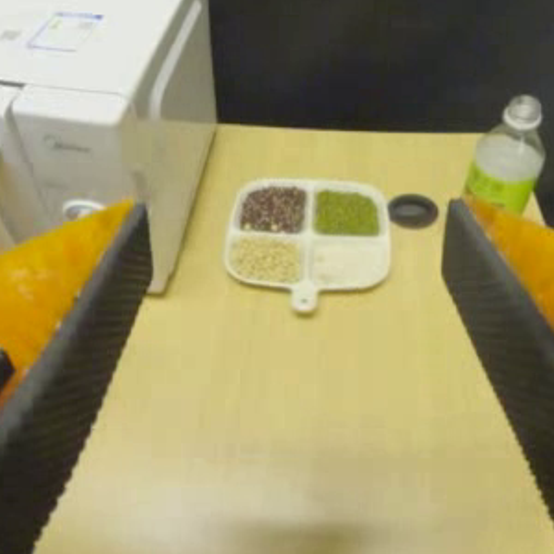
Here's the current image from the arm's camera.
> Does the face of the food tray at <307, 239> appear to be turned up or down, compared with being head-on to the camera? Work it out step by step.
Normal (right, down, forward): (-0.01, -0.53, -0.85)
Result: Up
